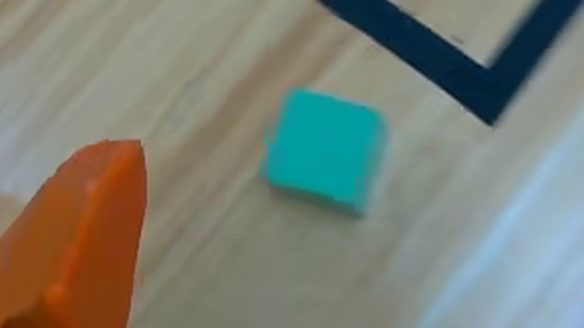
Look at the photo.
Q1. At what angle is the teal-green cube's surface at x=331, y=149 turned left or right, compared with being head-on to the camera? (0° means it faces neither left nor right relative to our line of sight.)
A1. 8° left.

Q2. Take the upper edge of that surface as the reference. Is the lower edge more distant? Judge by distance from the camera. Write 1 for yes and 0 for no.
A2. 0

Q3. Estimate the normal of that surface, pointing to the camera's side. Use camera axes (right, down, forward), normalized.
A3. (-0.19, -0.21, -0.96)

